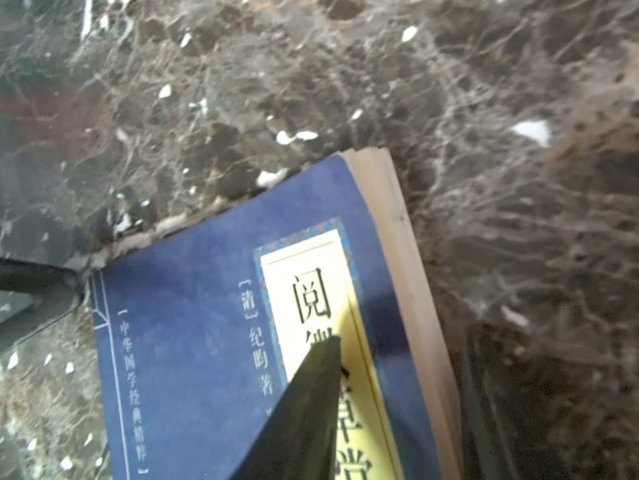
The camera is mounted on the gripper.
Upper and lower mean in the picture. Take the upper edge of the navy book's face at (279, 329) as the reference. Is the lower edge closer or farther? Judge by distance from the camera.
farther
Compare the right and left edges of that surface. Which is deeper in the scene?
left
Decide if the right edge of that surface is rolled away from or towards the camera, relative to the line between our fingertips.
towards
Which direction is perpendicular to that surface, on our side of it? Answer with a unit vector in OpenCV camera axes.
x=-0.64, y=0.16, z=-0.75
